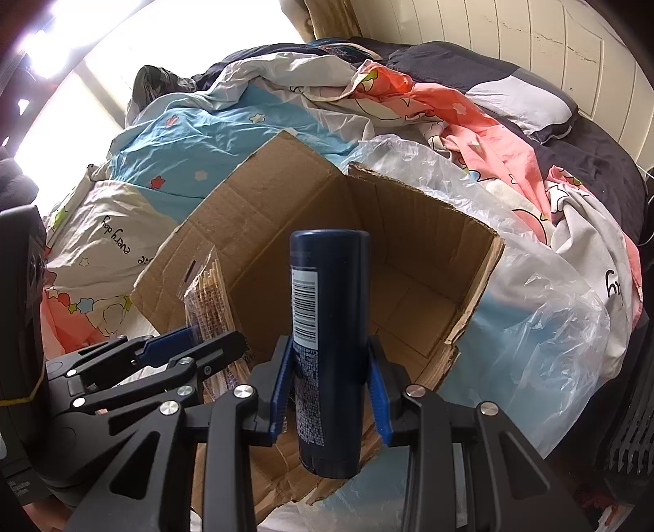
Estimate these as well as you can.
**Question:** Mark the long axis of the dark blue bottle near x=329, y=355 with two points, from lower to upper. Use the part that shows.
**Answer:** x=327, y=478 and x=329, y=229

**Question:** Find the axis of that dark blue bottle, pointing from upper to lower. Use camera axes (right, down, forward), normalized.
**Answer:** [-0.01, 1.00, -0.01]

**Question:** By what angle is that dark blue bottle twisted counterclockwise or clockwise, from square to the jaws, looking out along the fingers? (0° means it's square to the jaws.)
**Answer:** 0 deg

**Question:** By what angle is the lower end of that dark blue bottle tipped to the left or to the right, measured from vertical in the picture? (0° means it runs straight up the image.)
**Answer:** 0 deg

